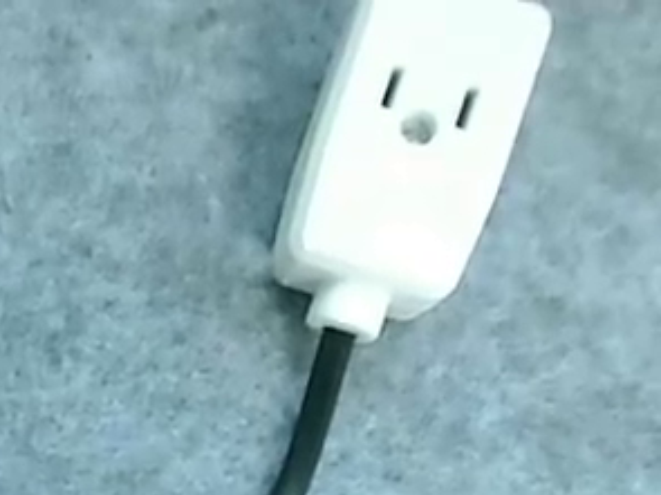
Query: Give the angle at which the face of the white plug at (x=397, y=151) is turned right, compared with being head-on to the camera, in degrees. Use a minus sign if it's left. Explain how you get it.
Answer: Normal (right, down, forward): (0.26, -0.24, -0.94)
Result: 19
